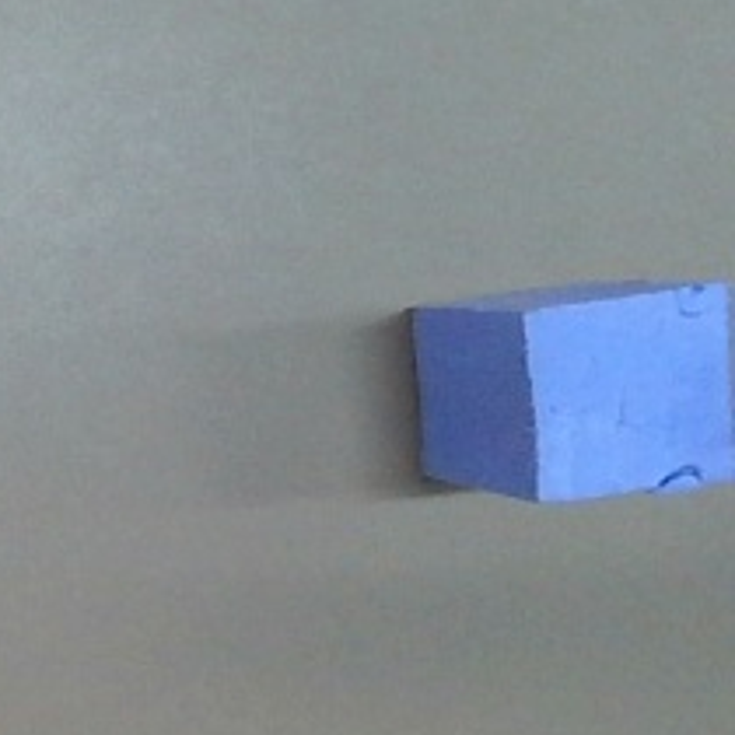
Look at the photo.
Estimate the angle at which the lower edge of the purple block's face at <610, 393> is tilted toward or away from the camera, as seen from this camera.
5° away from the camera
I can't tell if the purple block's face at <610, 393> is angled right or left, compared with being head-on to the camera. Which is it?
right
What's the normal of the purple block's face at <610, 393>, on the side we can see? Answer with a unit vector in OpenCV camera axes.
[0.49, 0.06, -0.87]
